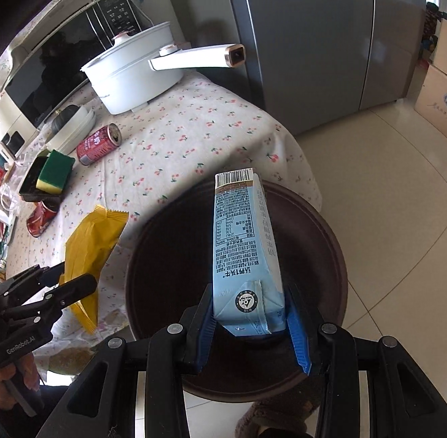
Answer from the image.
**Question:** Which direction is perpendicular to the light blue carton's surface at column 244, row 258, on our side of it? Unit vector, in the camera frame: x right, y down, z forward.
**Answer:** x=-0.39, y=-0.64, z=-0.66

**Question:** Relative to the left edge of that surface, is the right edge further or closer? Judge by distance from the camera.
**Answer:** closer

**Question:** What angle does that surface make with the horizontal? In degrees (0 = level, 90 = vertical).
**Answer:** 19°

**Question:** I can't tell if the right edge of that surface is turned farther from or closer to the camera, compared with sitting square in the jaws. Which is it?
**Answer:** closer

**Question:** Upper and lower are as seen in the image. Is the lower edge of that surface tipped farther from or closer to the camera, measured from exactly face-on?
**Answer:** closer

